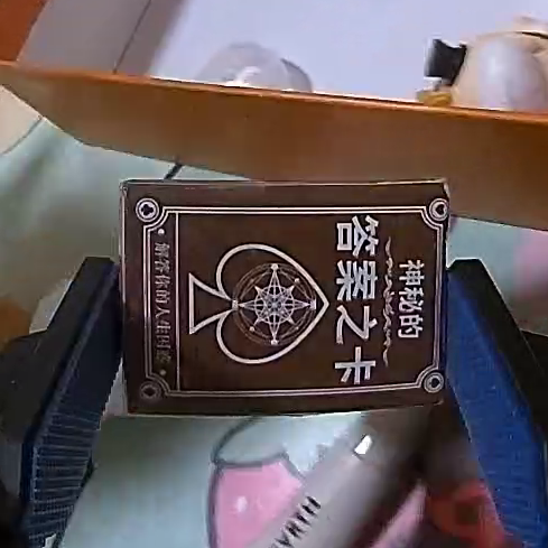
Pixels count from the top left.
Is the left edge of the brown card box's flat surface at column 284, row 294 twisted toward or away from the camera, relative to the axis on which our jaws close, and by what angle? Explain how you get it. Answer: Normal (right, down, forward): [0.03, 0.08, -1.00]
Line between the fingertips: [1.00, 0.00, 0.00]
Result: 2° toward
